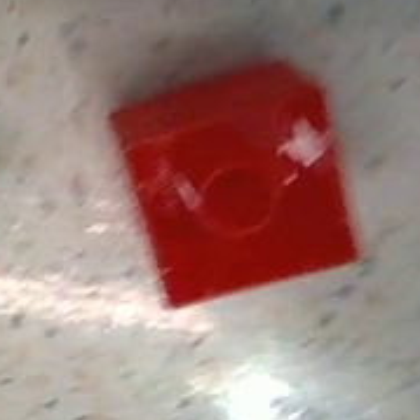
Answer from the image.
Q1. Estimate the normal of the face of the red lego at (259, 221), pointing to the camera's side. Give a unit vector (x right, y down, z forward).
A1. [0.19, 0.34, -0.92]

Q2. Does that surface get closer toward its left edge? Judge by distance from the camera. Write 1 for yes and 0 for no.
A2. 1

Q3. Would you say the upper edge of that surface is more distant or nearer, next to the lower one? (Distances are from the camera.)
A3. Nearer.

